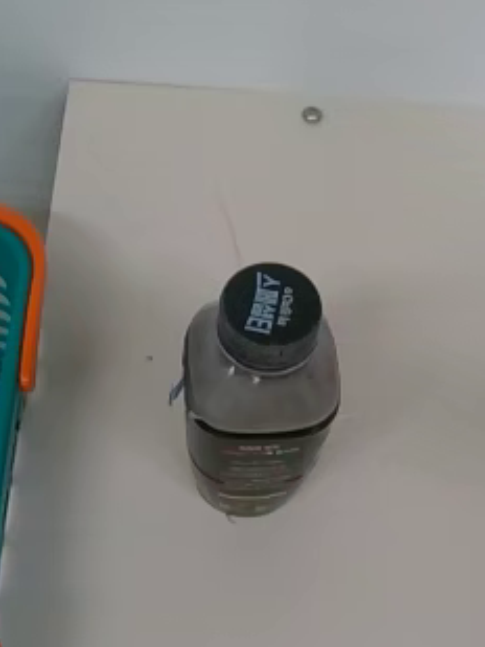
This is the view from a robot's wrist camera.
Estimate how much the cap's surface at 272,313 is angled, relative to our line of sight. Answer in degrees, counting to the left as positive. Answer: -6
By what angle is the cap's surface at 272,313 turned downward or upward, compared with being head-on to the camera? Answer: 35 deg up
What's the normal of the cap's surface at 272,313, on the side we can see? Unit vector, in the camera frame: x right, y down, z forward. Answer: x=0.06, y=-0.56, z=-0.83
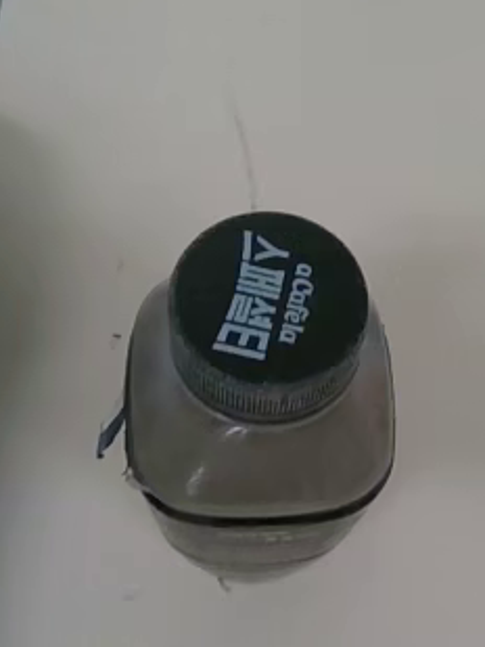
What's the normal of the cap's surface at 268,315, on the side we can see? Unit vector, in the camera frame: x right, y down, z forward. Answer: x=0.01, y=-0.45, z=-0.90
